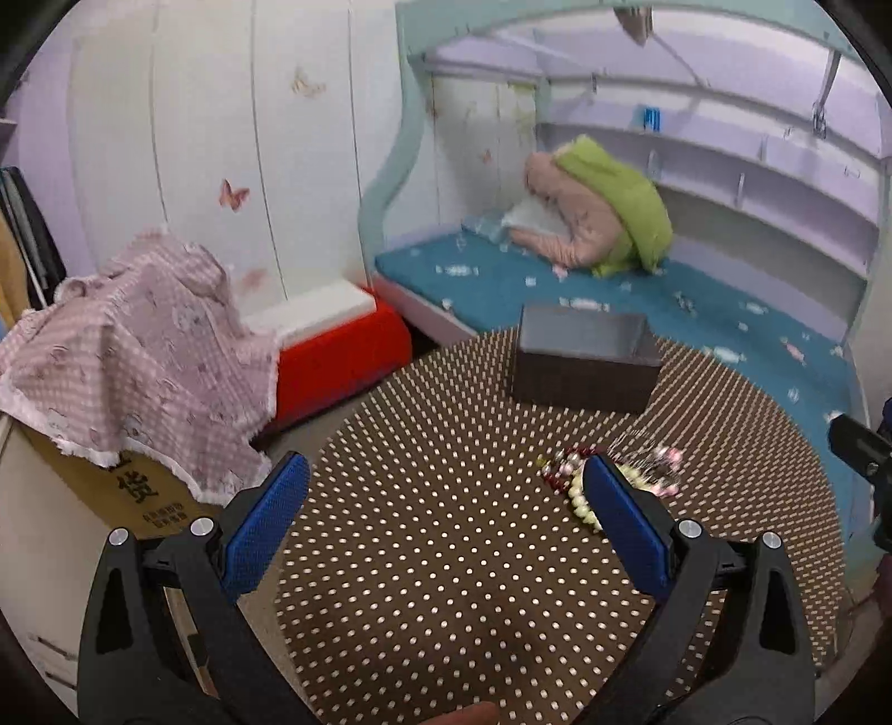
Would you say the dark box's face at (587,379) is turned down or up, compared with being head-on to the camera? down
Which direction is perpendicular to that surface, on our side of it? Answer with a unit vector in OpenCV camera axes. [-0.25, 0.60, -0.76]
